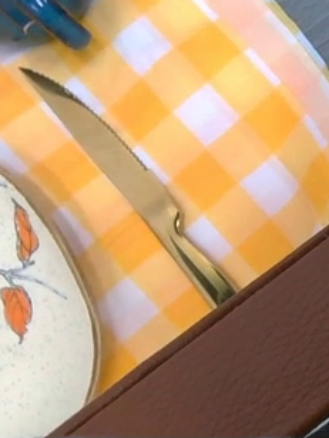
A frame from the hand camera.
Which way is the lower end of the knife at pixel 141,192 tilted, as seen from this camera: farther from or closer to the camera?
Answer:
Closer
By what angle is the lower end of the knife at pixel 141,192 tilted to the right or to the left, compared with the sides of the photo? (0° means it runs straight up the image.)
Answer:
39 degrees right
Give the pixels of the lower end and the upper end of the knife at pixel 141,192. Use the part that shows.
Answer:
226,300 and 37,63
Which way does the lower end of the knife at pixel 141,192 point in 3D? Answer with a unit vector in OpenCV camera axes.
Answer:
[0.54, 0.76, -0.36]
